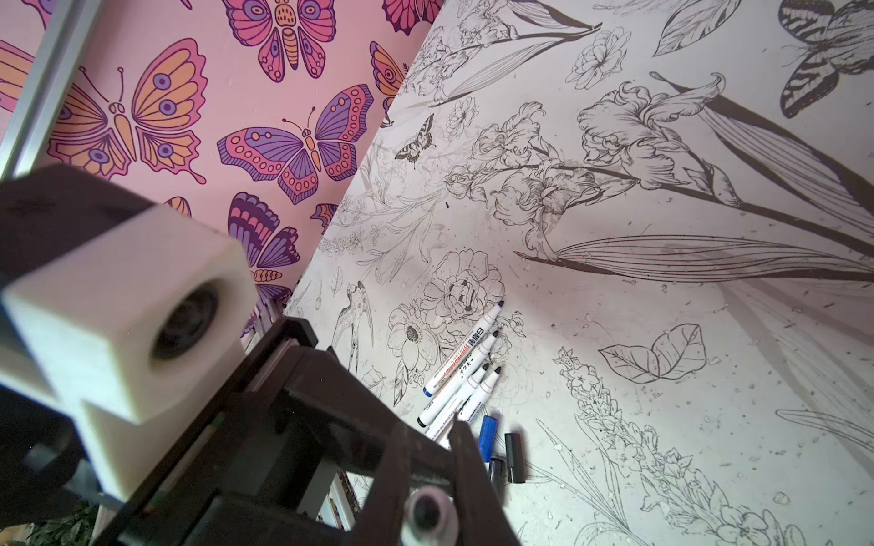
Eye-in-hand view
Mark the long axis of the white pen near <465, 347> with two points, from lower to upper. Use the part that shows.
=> <426, 395> and <503, 300>
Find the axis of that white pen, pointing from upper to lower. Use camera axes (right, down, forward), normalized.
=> x=-0.60, y=0.77, z=0.22
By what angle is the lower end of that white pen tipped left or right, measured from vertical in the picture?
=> 39° left
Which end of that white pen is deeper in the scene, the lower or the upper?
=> The lower end
